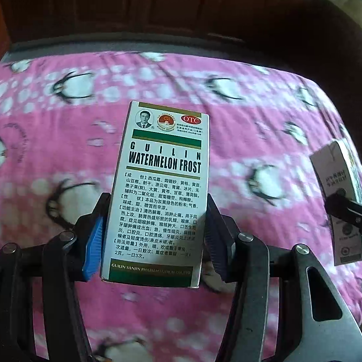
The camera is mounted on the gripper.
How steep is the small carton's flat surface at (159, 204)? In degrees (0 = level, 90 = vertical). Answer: 5 degrees.
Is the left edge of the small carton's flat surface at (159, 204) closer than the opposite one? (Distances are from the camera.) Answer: Yes.
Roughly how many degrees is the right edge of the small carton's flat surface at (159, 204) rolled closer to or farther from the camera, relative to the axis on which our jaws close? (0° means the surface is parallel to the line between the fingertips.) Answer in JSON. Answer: {"direction": "farther", "degrees": 6}
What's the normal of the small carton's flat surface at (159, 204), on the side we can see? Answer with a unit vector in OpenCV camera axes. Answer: x=0.24, y=-0.24, z=-0.94
